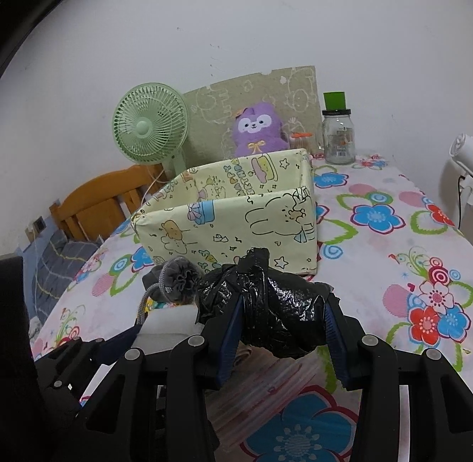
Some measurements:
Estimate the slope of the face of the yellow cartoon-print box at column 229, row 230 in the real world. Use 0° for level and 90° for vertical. 89°
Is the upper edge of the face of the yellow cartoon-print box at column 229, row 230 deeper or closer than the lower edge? closer
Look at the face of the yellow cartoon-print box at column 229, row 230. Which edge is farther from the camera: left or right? the left edge
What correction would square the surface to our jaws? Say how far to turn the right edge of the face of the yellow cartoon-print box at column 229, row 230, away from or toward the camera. turn it 3° away from the camera
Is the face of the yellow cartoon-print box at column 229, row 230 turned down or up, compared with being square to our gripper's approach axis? down
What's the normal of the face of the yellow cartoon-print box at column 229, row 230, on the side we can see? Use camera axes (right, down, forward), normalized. (-0.22, 0.57, -0.79)
